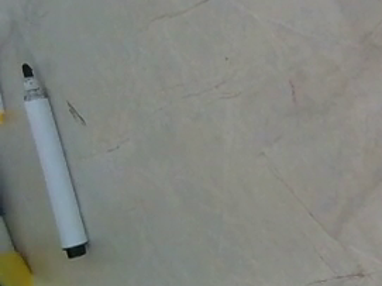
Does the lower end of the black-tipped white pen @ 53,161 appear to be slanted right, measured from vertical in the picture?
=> Yes.
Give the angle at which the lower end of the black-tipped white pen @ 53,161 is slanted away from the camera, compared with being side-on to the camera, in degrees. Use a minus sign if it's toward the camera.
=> 1
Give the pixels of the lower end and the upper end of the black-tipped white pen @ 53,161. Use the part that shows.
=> 79,256 and 26,63
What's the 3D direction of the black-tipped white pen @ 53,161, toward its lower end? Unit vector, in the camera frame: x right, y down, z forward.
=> x=0.23, y=0.97, z=0.03
